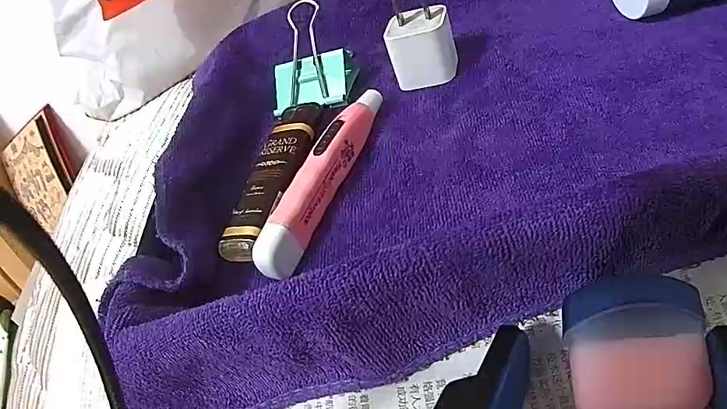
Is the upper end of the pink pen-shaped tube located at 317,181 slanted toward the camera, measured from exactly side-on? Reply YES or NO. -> NO
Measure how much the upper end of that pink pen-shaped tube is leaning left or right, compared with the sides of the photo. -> right by 31°
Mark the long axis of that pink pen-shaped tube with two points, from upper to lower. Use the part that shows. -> 377,91 and 266,275
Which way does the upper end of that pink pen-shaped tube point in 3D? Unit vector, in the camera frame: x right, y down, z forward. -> (0.42, -0.77, 0.48)
